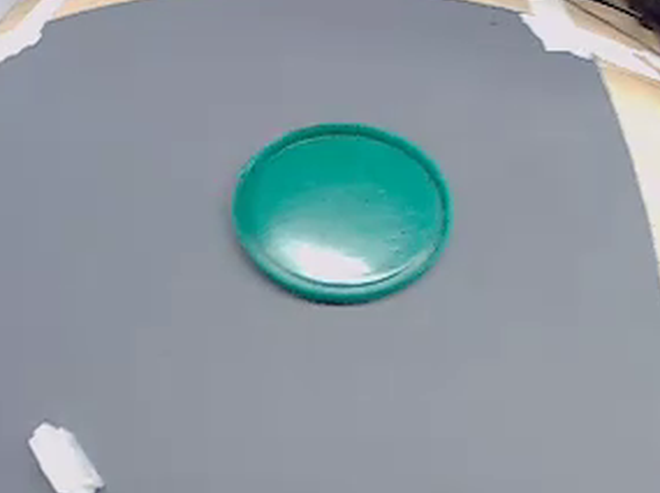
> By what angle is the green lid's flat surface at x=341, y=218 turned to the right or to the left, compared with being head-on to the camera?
1° right
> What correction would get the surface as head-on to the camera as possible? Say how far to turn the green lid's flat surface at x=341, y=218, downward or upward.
turn it 31° down
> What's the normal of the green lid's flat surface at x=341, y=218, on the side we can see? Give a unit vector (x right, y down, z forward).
[0.00, -0.48, -0.88]
